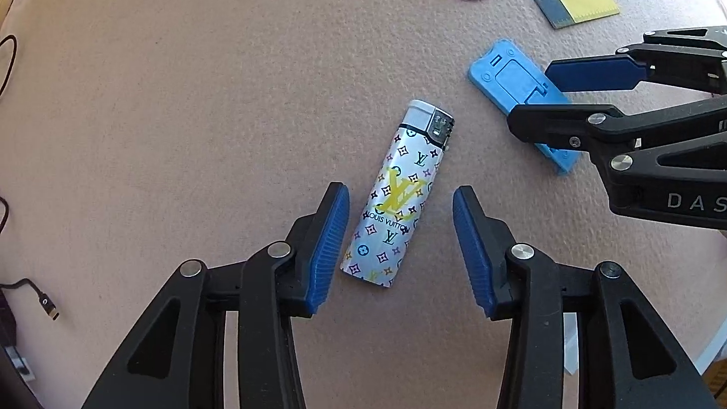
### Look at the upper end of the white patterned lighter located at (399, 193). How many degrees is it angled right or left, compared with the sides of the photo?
right by 21 degrees

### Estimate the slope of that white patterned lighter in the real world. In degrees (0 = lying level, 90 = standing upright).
1 degree

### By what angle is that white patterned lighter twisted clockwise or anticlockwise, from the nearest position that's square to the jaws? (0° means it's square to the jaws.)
clockwise by 25 degrees

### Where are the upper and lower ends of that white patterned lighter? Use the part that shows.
(432, 104) and (364, 280)

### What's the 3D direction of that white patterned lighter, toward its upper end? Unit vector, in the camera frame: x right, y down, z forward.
(0.37, -0.93, 0.01)

